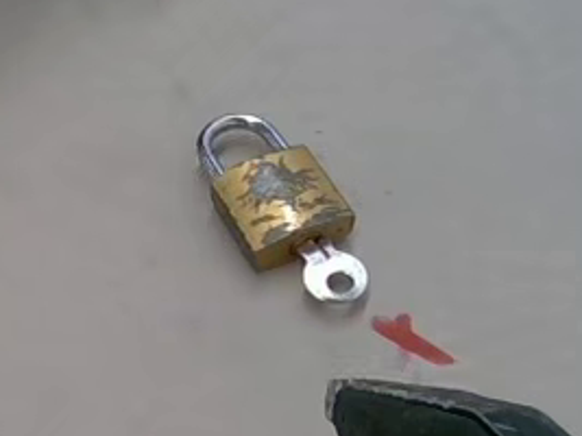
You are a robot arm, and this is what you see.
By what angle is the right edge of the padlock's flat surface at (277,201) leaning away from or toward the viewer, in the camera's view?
away from the viewer by 5°
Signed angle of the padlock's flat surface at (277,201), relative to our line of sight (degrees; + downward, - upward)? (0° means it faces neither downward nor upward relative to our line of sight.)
-41
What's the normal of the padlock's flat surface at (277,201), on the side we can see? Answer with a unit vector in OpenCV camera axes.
(0.08, -0.64, -0.76)
